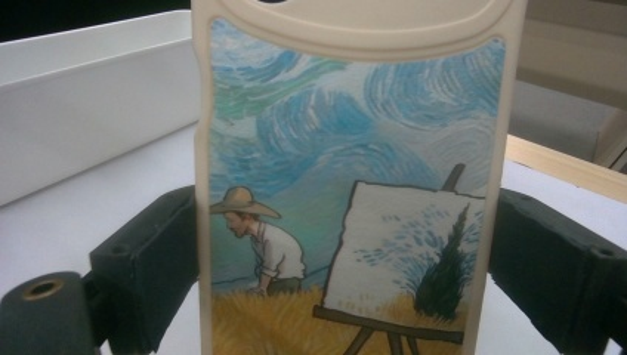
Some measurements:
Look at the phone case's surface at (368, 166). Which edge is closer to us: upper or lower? upper
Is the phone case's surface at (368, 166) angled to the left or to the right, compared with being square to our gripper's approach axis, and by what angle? 1° right
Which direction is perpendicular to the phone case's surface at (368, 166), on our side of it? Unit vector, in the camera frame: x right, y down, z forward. (0.02, 0.18, -0.98)
